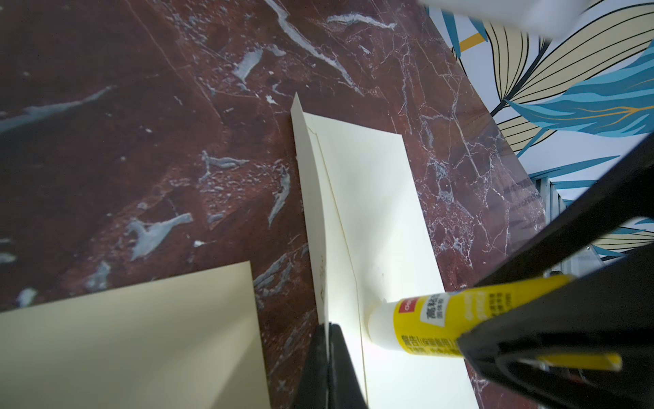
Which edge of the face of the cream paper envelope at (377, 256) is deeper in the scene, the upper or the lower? upper
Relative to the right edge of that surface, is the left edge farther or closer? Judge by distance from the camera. closer
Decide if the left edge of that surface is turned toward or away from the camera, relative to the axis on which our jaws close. toward
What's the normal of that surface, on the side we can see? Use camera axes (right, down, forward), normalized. (0.53, -0.31, -0.79)
